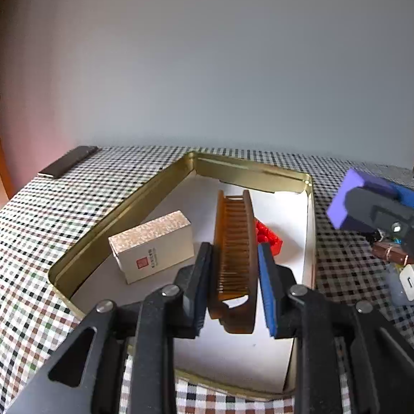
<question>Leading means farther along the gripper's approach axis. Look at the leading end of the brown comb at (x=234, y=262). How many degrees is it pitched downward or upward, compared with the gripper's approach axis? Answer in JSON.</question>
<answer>{"direction": "up", "degrees": 25}</answer>
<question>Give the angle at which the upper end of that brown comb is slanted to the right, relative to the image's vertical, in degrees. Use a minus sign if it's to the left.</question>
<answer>-1</answer>
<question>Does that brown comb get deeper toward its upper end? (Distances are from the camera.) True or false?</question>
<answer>true</answer>
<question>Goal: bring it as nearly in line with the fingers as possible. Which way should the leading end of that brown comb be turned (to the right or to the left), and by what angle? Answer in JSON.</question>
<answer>{"turn": "right", "degrees": 1}</answer>
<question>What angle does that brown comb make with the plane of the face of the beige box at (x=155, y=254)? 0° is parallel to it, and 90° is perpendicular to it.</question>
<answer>48 degrees</answer>
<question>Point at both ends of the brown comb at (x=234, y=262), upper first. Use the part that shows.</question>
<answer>(x=232, y=190) and (x=236, y=333)</answer>
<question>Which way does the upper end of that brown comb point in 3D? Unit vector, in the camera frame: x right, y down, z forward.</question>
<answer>x=0.07, y=-0.69, z=0.72</answer>
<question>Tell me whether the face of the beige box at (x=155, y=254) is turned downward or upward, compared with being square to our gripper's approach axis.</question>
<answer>down</answer>
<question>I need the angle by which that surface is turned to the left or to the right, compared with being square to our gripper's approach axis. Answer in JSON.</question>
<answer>{"direction": "right", "degrees": 42}</answer>
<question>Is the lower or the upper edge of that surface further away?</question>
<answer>the lower edge</answer>
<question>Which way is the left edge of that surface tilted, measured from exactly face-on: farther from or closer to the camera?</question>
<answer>closer</answer>
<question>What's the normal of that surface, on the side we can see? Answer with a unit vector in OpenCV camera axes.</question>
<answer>x=0.58, y=0.41, z=-0.70</answer>
